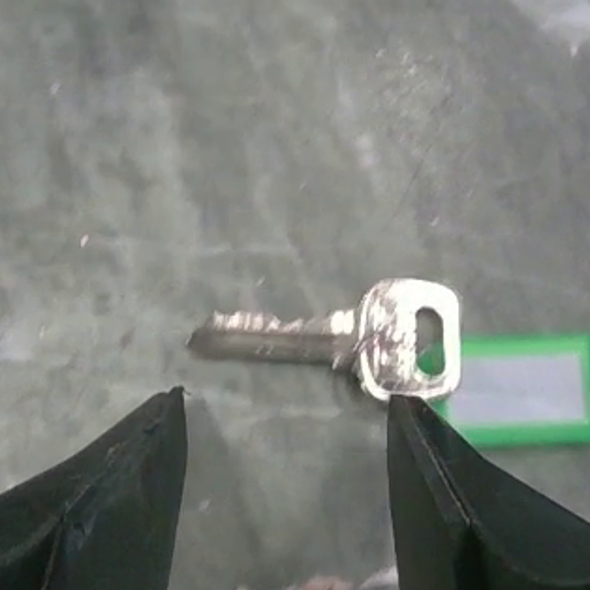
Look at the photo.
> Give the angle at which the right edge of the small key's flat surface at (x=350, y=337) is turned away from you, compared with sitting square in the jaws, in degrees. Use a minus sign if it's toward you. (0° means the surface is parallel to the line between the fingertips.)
8
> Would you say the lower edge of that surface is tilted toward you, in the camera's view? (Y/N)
Y
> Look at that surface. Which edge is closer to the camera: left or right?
The left edge
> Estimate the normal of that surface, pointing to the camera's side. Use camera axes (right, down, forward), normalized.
x=0.11, y=-0.23, z=-0.97
